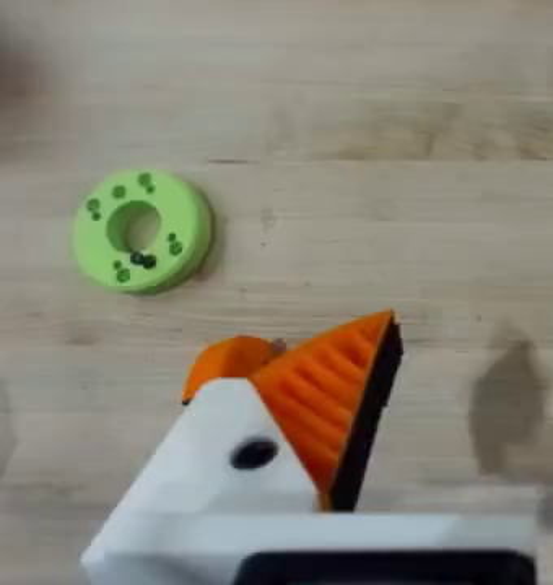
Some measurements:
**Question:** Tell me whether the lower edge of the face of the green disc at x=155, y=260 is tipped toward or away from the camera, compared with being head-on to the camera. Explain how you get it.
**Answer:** Normal (right, down, forward): [-0.39, -0.17, -0.90]
Result: toward the camera

